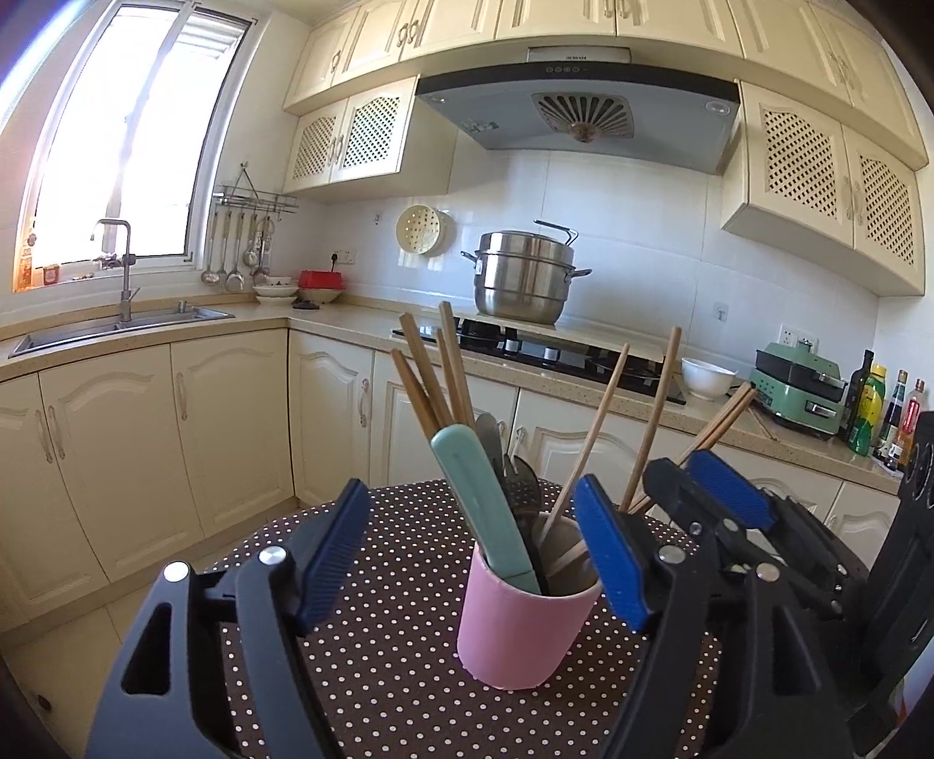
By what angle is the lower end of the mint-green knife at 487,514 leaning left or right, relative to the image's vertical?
Right by 26 degrees.
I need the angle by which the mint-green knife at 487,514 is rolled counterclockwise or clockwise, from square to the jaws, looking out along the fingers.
Counterclockwise by 24 degrees.
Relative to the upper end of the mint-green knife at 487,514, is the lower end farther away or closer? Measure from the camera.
Farther away.
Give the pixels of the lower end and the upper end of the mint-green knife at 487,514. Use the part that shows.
529,599 and 446,427
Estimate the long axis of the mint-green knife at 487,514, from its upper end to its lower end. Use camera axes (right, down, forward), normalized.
[0.40, 0.91, 0.10]
